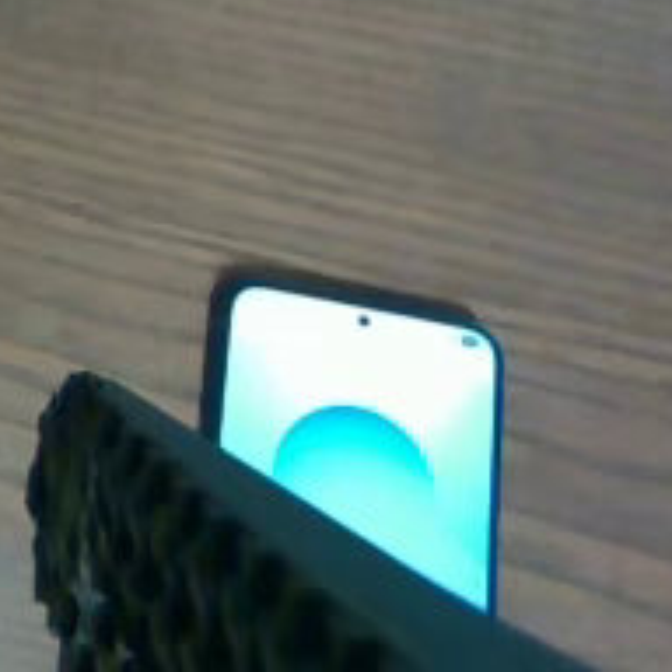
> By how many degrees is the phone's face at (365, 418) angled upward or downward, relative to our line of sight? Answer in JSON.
{"direction": "down", "degrees": 3}
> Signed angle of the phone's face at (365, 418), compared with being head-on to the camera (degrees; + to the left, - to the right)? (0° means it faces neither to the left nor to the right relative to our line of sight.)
-33
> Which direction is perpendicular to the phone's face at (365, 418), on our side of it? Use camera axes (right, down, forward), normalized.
x=0.54, y=-0.01, z=-0.84
